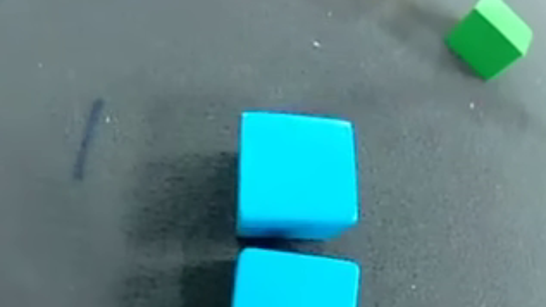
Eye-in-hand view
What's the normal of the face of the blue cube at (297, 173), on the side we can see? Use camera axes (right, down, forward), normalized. (0.16, -0.38, -0.91)
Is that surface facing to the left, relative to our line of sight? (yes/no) No
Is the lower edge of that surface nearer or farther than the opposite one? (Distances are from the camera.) Nearer
